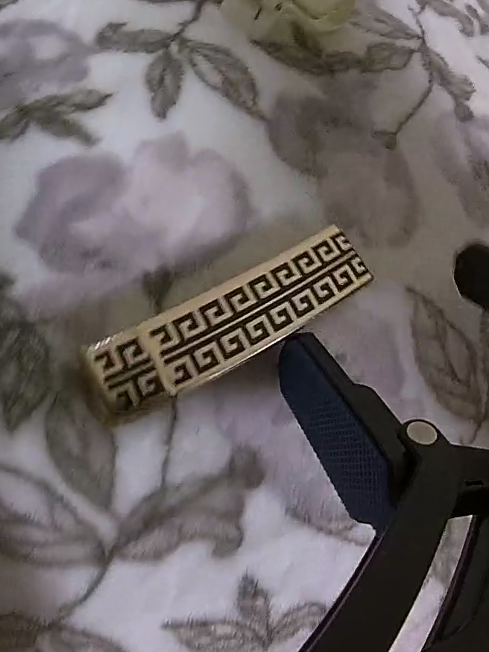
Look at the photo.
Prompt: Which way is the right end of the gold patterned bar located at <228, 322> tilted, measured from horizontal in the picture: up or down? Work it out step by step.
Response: Ends: right <355, 244>; left <96, 390>
Result: up

